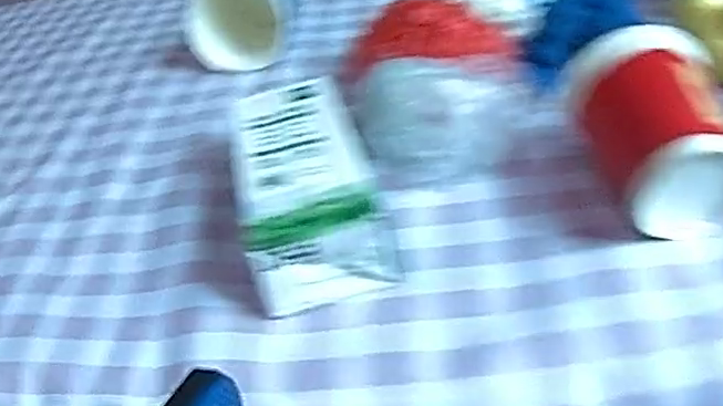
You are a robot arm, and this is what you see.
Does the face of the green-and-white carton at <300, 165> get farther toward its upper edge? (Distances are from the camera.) yes
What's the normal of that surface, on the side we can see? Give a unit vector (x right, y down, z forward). (-0.16, -0.80, -0.58)
